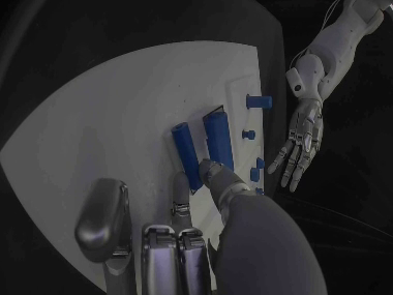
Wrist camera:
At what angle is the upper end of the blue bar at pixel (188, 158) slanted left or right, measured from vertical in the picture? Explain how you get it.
Ends: upper (178, 125); lower (197, 190)
Result: Left by 16 deg.

